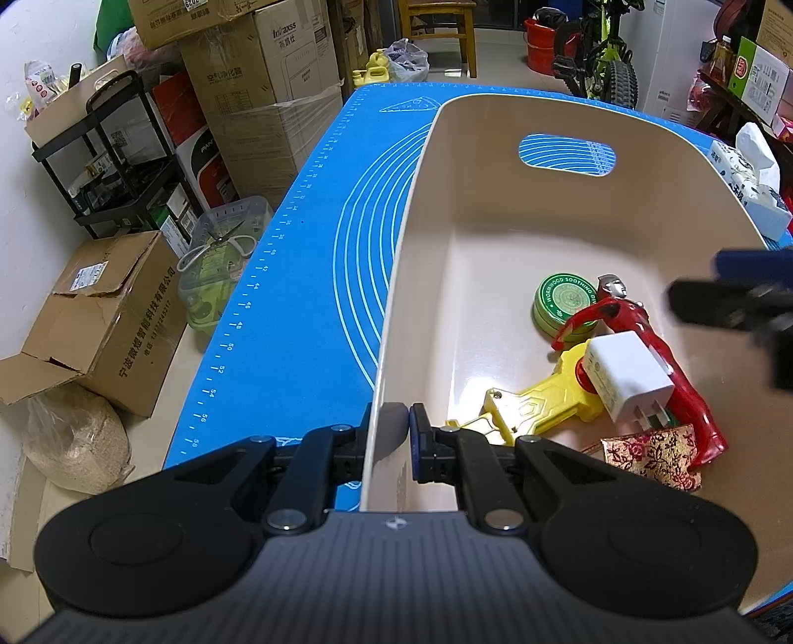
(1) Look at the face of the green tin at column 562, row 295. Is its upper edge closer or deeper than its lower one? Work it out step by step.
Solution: Normal (right, down, forward): [-0.11, -0.54, -0.83]
Result: Deeper.
